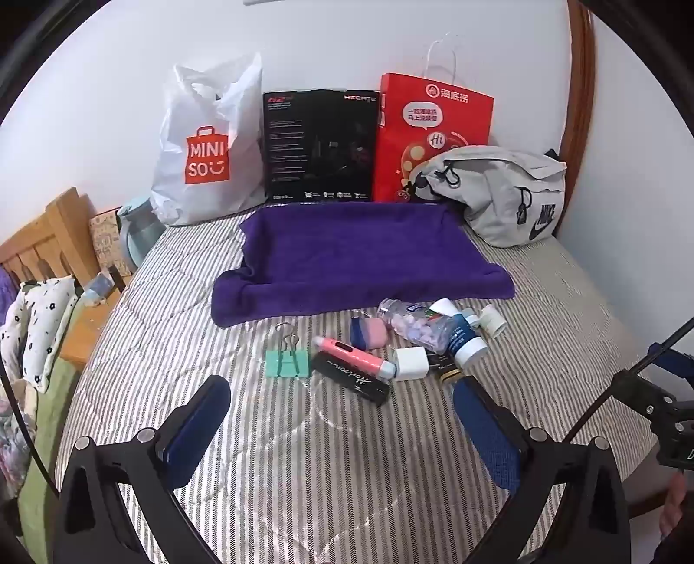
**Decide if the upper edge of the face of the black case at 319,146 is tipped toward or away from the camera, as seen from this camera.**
toward the camera

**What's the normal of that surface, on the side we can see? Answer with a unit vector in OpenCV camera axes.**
x=0.06, y=0.65, z=-0.76

